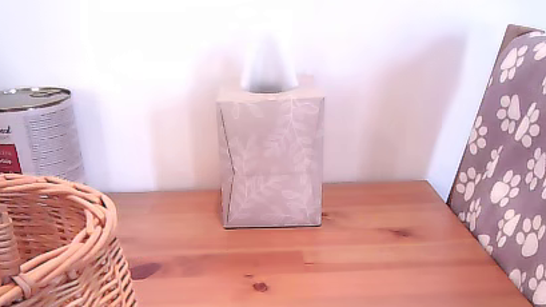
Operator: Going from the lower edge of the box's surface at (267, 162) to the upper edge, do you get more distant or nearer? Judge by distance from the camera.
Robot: nearer
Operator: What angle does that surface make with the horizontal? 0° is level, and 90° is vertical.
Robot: 88°
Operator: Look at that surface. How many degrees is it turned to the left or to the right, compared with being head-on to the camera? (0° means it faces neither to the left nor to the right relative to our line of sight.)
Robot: 0°
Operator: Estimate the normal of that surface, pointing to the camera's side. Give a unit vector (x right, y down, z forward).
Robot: (0.00, 0.30, -0.95)
